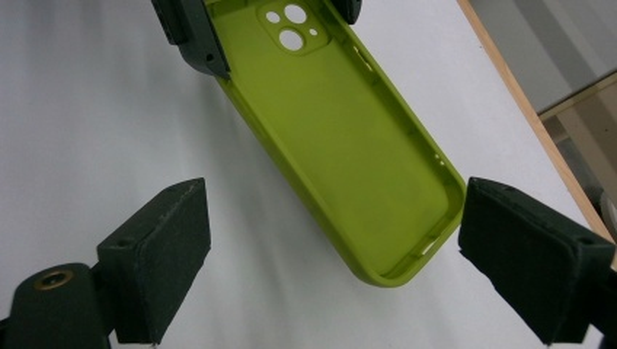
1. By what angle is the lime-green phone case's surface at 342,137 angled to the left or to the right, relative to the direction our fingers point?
22 degrees to the right
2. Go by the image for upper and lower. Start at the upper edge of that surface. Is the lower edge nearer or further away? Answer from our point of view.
nearer
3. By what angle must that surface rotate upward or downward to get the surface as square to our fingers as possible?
turn it 36 degrees downward
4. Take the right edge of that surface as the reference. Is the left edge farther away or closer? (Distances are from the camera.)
closer
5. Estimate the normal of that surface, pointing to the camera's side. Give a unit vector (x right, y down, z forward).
x=0.32, y=-0.29, z=-0.90
